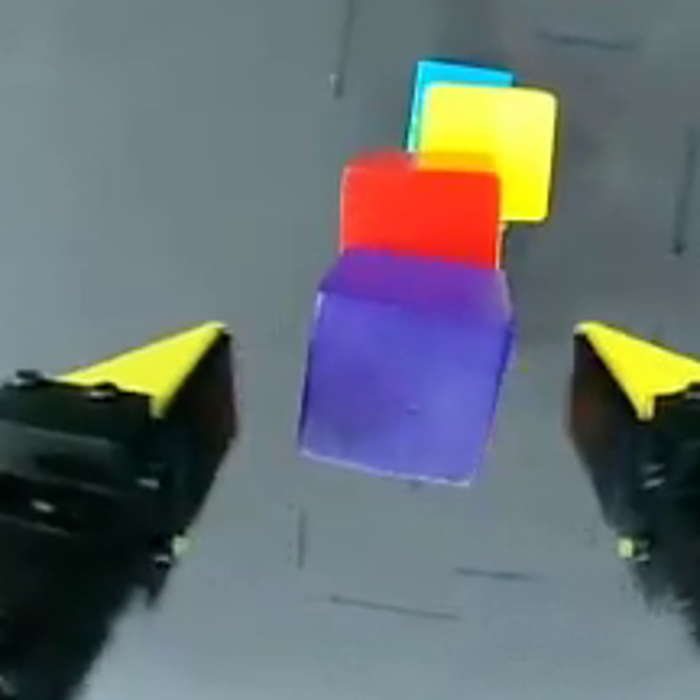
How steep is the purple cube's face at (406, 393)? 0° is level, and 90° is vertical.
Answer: 5 deg
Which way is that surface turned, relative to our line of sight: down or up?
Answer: Down
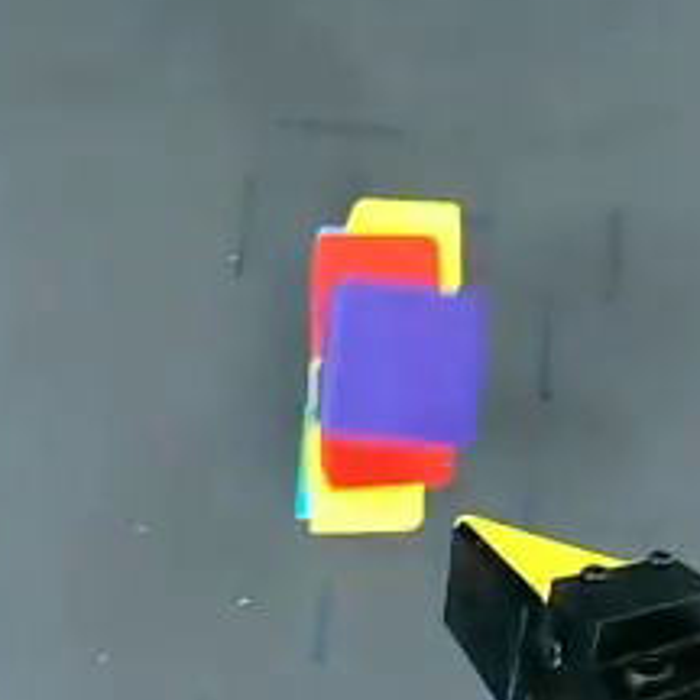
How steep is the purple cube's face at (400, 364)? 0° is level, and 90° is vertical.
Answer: 3 deg
